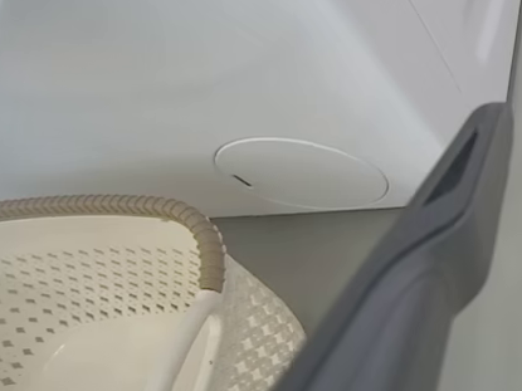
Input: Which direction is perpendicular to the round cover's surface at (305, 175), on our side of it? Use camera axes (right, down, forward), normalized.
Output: [-0.26, 0.90, -0.35]
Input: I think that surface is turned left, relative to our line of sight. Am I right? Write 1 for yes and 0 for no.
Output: 1
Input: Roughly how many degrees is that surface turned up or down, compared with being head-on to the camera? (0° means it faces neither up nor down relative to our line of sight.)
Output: 67 degrees down.
